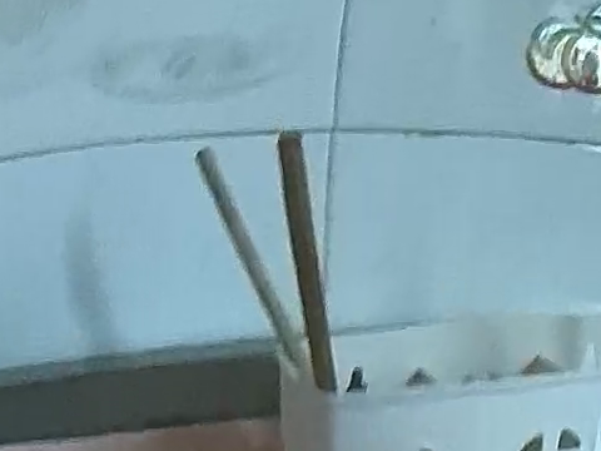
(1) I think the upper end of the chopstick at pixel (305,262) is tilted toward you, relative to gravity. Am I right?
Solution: yep
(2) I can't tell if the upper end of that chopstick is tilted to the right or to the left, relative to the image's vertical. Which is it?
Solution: left
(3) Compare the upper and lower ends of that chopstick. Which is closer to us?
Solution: upper
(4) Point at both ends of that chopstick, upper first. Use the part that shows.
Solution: (288,130) and (327,393)
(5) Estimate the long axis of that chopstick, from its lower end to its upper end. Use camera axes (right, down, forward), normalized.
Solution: (-0.14, -0.84, -0.52)
